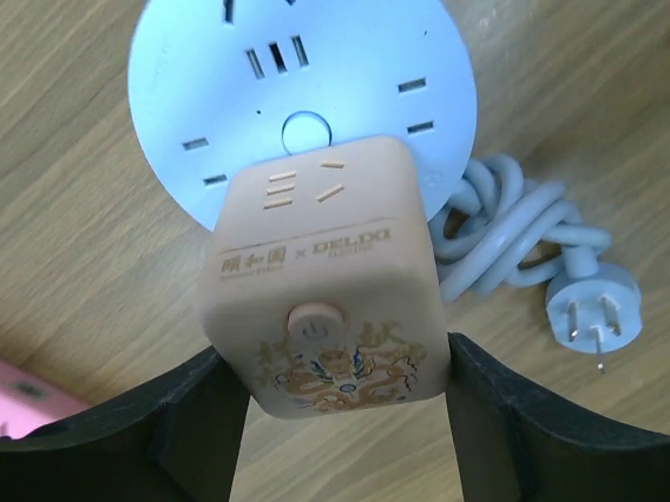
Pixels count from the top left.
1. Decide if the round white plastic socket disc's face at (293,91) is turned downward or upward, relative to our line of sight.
Down
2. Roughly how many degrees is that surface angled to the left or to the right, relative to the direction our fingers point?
Right by 2 deg
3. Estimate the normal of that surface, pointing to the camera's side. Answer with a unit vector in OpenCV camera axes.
(-0.01, 0.59, -0.81)
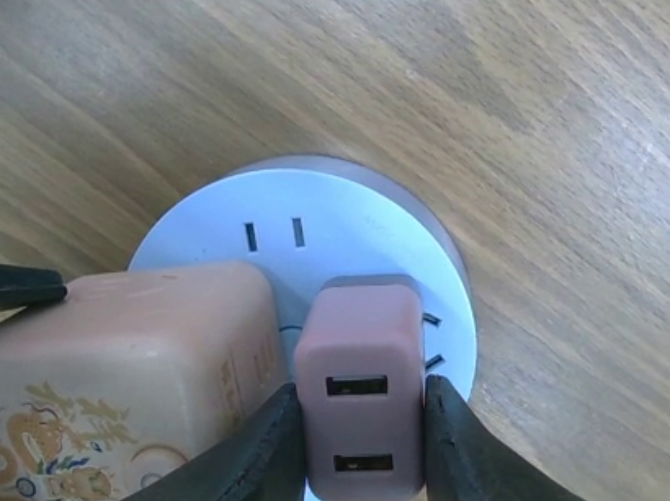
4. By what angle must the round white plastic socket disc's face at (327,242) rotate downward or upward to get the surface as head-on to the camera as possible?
Turn it up by 12 deg
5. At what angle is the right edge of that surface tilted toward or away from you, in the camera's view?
Toward by 9 deg
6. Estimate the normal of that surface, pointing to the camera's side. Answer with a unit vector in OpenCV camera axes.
(-0.14, 0.21, -0.97)
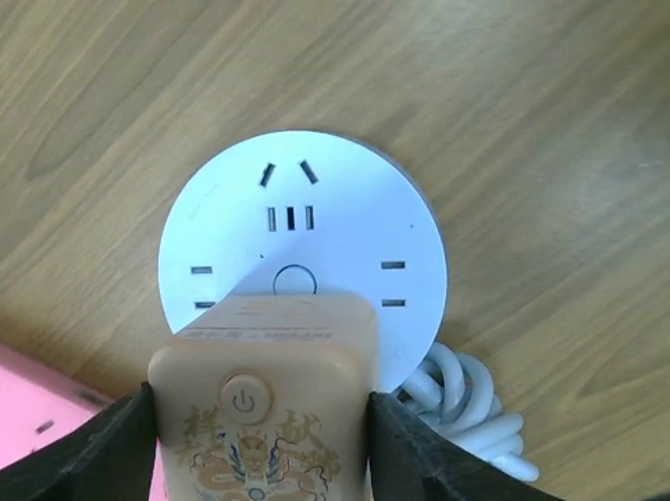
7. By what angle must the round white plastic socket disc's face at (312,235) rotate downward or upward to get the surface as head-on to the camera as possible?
Turn it up by 9 deg
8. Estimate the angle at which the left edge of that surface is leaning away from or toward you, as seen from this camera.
Away by 7 deg
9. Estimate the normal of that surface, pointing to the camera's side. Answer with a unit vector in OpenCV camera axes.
(-0.09, 0.19, -0.98)
